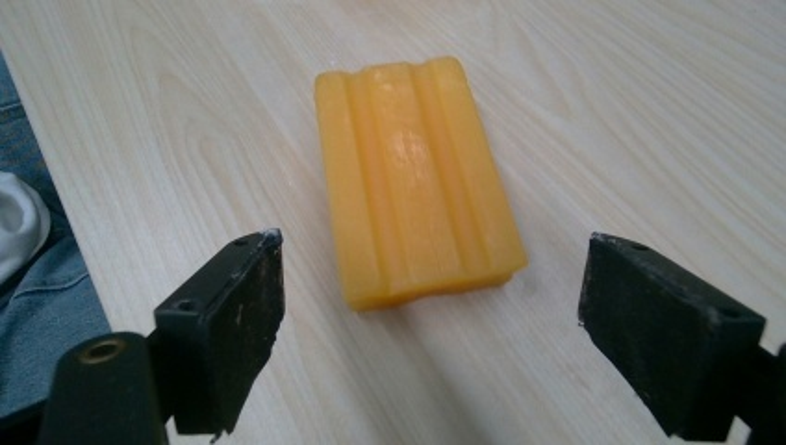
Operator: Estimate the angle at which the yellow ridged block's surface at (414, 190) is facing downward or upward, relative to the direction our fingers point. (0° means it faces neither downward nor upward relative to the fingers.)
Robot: 40° upward.
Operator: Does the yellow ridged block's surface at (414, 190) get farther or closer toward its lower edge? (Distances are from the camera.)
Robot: Closer.
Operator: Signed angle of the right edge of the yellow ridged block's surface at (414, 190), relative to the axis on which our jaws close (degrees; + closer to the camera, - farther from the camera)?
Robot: -1
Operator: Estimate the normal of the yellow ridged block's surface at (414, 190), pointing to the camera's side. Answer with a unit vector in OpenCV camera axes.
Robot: x=0.03, y=-0.37, z=-0.93
